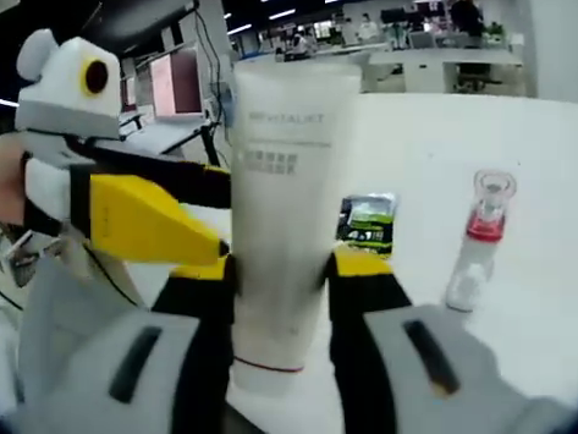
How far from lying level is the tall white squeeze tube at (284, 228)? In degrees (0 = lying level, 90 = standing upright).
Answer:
63 degrees
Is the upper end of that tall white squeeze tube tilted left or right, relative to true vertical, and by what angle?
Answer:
Right by 24 degrees
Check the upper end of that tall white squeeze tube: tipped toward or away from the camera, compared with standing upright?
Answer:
Away
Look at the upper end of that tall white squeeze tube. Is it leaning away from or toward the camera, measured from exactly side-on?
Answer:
Toward
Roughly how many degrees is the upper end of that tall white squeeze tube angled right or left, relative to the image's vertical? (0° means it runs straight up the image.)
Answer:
Right by 7 degrees
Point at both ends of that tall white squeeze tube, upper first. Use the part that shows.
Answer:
(304, 58) and (260, 393)
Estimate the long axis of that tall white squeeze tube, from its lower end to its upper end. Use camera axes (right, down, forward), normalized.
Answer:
[0.12, -0.94, -0.31]
